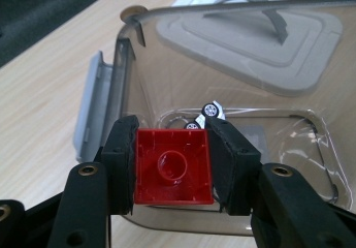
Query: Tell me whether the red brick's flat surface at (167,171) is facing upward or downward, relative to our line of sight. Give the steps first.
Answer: Normal (right, down, forward): x=0.11, y=-0.44, z=-0.89
Result: Upward.
